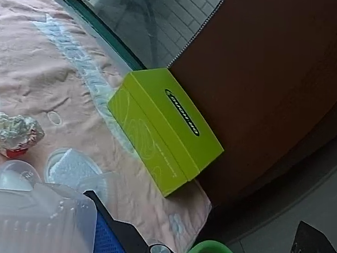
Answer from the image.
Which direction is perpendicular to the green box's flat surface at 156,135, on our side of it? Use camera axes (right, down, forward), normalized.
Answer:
x=-0.47, y=0.18, z=-0.86
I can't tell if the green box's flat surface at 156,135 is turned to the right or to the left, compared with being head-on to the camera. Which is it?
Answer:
To the left.
